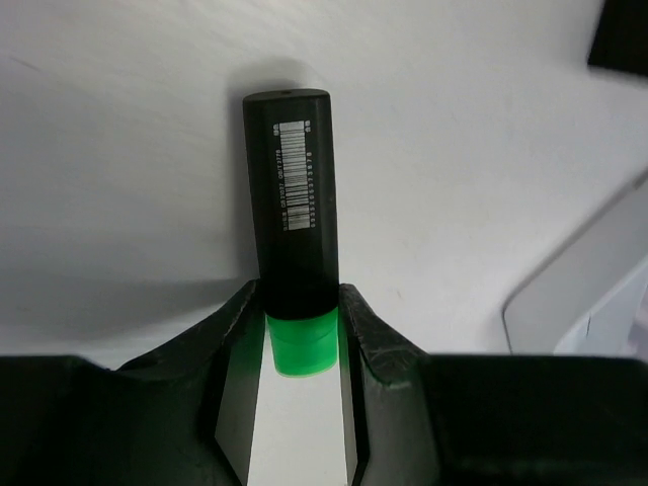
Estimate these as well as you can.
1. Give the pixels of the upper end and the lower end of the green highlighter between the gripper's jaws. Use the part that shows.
(285, 90) and (307, 376)
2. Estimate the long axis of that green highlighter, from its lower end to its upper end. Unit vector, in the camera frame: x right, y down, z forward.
x=-0.04, y=-0.90, z=-0.43
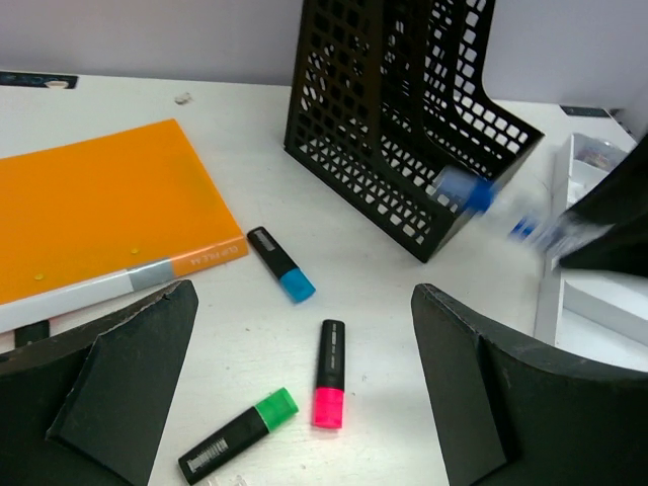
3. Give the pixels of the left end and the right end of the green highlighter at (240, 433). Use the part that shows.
(182, 472) and (293, 399)
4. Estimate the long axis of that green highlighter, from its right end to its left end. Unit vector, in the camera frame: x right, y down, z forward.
x=-0.81, y=0.39, z=-0.44
